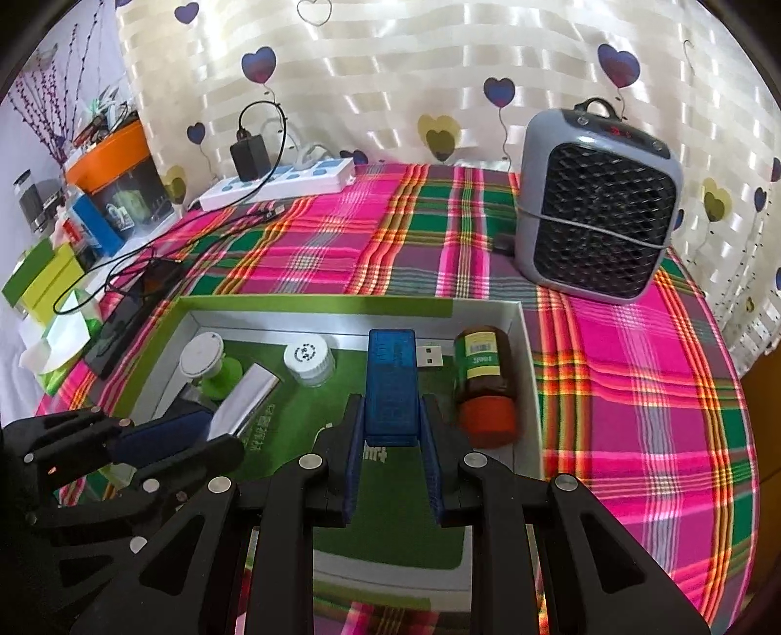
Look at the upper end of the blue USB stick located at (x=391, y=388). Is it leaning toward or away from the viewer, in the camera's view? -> away from the viewer
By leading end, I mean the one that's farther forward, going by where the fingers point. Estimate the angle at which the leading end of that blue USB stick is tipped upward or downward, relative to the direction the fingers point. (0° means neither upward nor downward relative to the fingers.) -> 39 degrees upward
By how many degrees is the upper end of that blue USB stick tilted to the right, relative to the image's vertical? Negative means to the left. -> -2
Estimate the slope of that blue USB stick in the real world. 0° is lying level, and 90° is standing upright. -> 5 degrees
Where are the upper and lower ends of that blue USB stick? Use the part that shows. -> (x=388, y=329) and (x=393, y=447)
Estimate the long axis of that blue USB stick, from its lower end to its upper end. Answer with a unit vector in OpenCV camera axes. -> x=-0.04, y=-0.79, z=0.61
